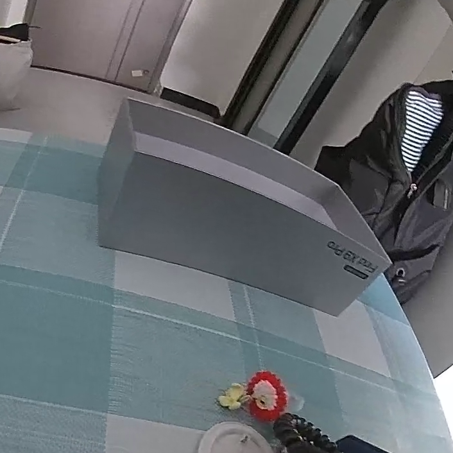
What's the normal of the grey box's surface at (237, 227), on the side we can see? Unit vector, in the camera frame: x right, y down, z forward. (0.20, 0.59, -0.78)
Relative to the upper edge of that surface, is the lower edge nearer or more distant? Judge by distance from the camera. more distant
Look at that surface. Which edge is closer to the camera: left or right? the left edge
